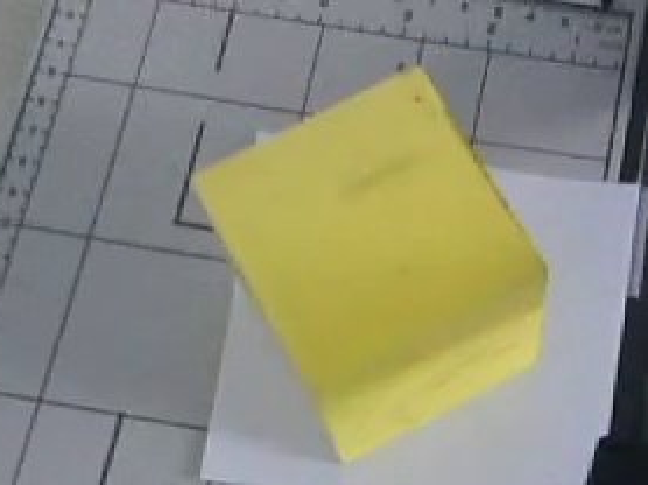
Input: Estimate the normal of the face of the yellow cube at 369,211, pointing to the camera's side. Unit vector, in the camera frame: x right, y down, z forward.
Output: x=-0.14, y=-0.45, z=-0.88
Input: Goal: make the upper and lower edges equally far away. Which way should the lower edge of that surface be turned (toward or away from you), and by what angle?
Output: Turn it away from me by 28 degrees.
